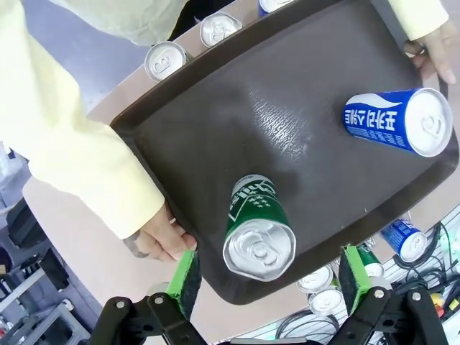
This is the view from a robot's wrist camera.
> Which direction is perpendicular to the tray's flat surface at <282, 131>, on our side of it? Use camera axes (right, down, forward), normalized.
[-0.06, 0.25, -0.97]
